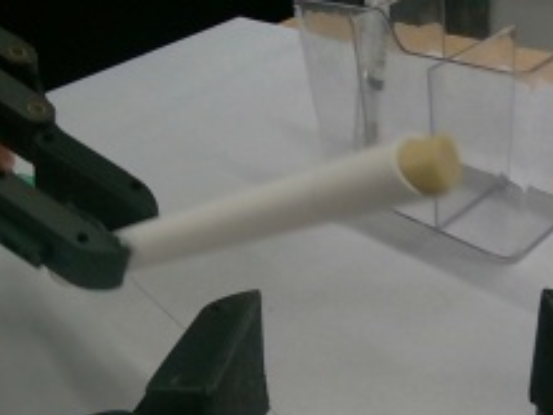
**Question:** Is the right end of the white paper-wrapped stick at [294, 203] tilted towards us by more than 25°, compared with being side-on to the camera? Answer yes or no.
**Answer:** Yes.

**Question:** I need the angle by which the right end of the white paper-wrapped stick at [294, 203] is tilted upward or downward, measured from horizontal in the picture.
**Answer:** Upward by 16°.

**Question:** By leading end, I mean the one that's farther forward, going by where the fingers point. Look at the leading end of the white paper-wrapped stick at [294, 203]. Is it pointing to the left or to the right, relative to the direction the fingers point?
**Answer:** To the left.

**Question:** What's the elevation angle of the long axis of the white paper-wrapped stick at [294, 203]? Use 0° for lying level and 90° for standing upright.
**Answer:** 21°.

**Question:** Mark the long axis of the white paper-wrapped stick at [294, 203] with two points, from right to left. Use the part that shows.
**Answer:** [457, 156] and [125, 253]

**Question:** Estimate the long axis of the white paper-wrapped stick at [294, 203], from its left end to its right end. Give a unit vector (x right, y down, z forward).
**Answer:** (0.74, -0.22, -0.64)

